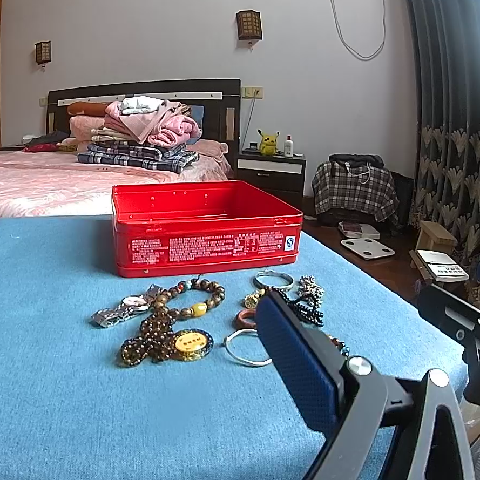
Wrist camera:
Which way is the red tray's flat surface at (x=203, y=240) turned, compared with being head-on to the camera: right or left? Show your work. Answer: Normal (right, down, forward): (0.38, 0.34, -0.86)
Result: Right.
